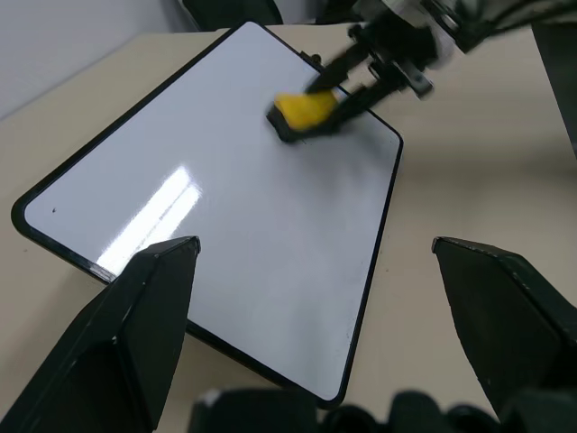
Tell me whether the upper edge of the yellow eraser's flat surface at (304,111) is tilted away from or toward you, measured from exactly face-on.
Away.
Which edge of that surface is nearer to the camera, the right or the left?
Left.
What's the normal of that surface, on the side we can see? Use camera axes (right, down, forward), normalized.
x=0.44, y=-0.37, z=-0.82
